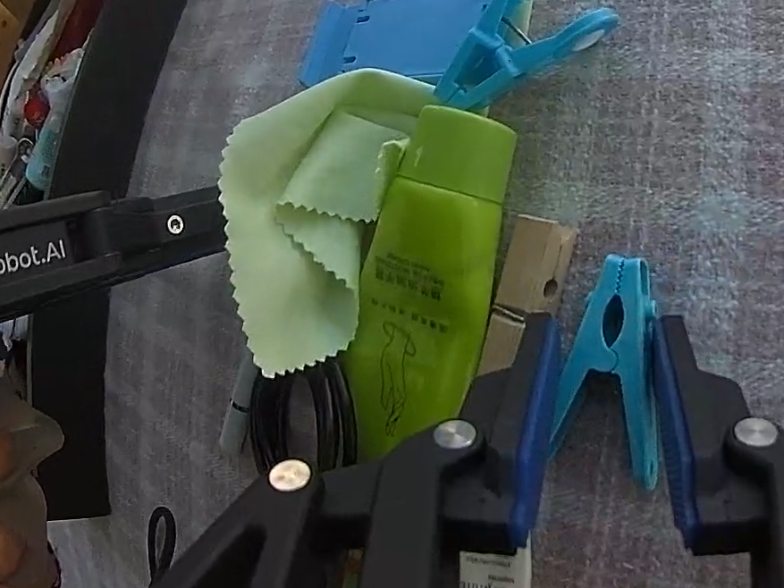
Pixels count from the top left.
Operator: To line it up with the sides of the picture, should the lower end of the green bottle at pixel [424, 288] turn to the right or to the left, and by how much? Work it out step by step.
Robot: Ends: lower [388, 464]; upper [471, 113]
Result: turn it 13 degrees right
